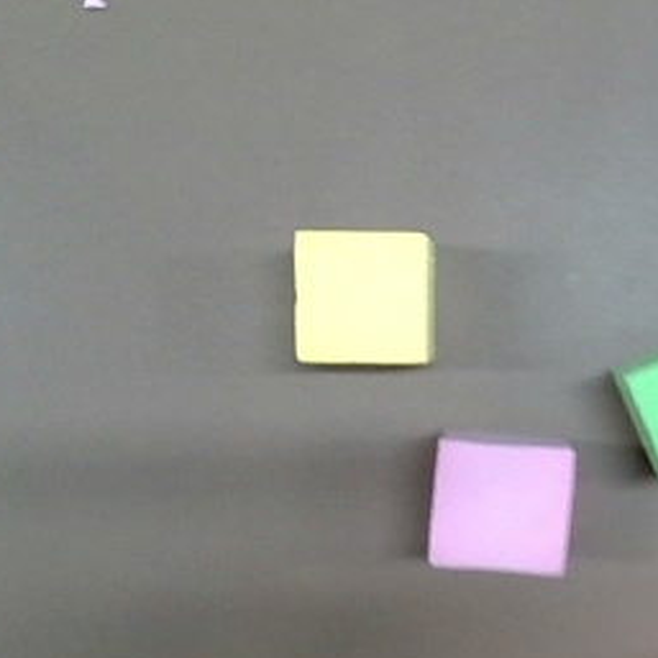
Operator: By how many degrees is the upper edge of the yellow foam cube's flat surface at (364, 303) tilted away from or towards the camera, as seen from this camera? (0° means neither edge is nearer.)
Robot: 0 degrees
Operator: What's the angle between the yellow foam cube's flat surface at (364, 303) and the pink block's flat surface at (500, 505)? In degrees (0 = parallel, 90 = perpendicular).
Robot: 3 degrees
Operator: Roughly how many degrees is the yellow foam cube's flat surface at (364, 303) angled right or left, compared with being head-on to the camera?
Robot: 9 degrees left
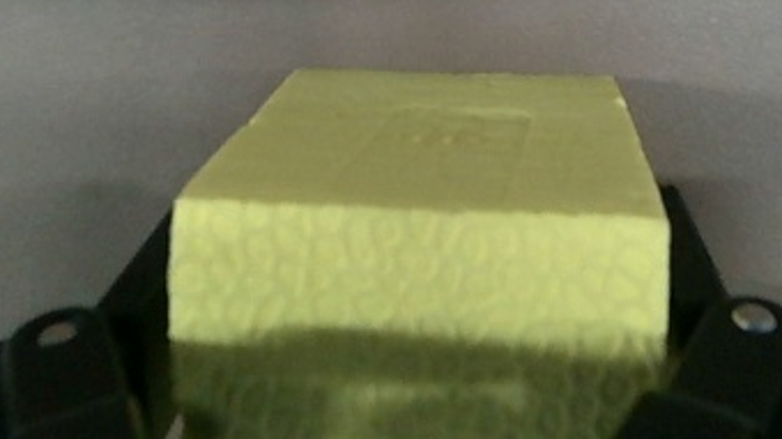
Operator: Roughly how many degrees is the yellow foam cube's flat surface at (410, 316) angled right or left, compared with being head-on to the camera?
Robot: 7 degrees left
